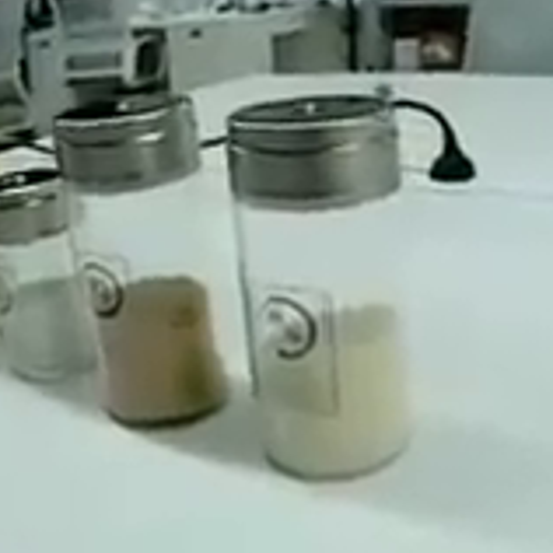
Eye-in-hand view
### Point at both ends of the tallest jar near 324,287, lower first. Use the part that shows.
345,475 and 303,97

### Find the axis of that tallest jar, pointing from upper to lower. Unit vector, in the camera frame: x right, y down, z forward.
(0.12, 0.92, 0.36)

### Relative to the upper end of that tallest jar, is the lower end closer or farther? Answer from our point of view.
farther

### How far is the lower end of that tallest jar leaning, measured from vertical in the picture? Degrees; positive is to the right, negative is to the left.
6

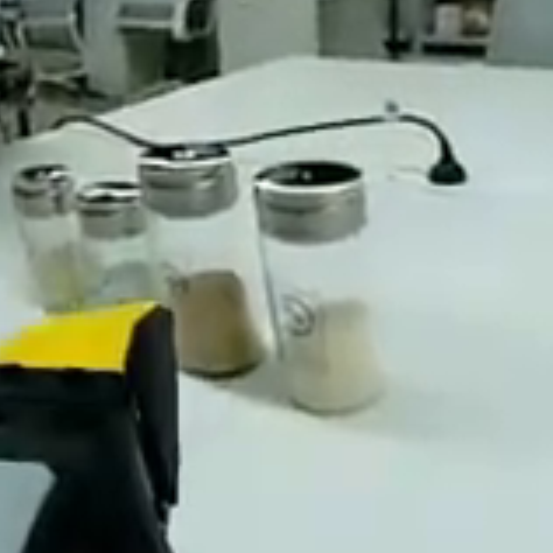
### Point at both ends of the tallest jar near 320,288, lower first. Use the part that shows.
341,413 and 306,161

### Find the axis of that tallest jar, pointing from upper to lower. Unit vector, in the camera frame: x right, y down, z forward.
(0.11, 0.91, 0.39)

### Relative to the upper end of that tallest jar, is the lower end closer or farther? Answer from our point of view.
farther

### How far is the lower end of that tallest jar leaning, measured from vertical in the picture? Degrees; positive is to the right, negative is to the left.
8

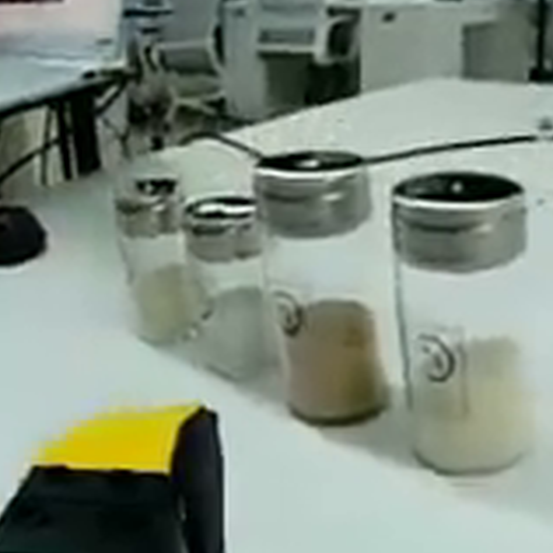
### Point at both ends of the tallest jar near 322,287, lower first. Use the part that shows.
339,423 and 312,151

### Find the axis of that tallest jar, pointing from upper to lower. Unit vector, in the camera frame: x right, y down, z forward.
(0.08, 0.91, 0.40)

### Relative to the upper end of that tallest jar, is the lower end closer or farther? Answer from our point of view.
farther

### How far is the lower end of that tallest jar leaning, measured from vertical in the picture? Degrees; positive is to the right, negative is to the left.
6

